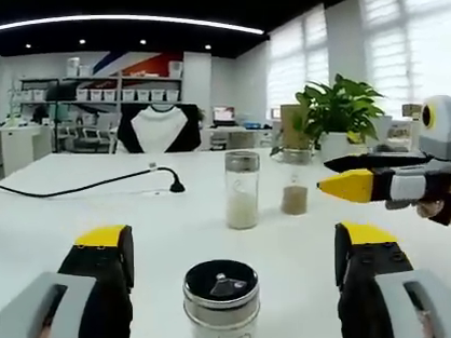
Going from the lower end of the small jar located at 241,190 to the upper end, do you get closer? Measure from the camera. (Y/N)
Y

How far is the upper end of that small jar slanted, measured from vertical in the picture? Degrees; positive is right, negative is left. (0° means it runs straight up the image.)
-1

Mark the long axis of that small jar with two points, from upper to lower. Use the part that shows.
241,151 and 242,228

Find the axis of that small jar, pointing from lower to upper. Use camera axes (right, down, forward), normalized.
[-0.03, -0.97, -0.24]

